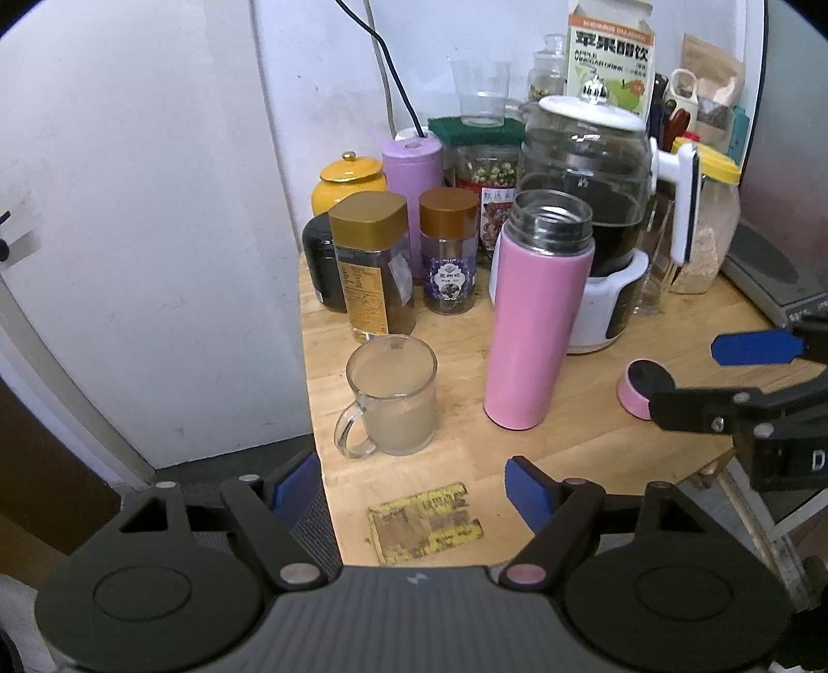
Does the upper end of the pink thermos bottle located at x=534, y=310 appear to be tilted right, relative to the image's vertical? Yes
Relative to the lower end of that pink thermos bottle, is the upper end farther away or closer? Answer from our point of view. Closer
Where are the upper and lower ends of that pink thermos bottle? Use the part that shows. x=552, y=189 and x=509, y=429
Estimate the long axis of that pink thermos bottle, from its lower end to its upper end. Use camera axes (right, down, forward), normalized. (-0.05, -0.75, -0.66)
